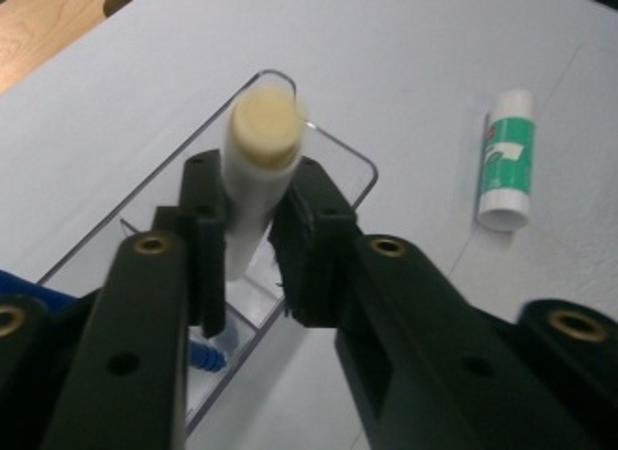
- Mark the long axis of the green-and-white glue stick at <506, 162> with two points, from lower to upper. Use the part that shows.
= <500, 230> and <512, 90>
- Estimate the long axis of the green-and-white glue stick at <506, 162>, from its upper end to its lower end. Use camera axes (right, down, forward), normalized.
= (-0.26, 0.85, -0.45)
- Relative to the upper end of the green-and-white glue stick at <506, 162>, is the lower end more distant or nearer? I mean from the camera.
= Nearer
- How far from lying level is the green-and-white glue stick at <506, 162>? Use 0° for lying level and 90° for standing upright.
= 1 degree
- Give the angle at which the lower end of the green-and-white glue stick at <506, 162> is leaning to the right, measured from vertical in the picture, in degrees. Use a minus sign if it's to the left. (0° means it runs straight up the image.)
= -5
